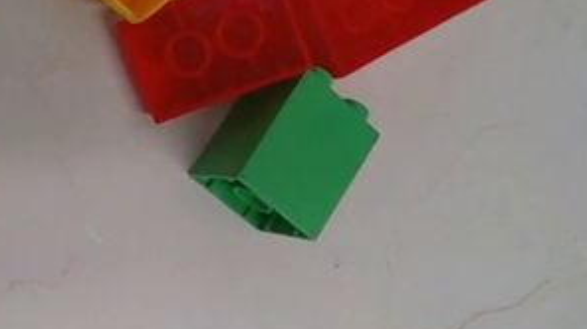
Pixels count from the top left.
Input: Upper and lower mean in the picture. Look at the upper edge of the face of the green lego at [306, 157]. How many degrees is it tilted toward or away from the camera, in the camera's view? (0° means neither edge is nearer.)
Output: 0 degrees.
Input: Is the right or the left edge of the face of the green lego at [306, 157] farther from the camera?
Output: The right edge.
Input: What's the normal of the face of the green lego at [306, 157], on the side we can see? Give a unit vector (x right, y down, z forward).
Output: x=0.55, y=0.01, z=-0.83
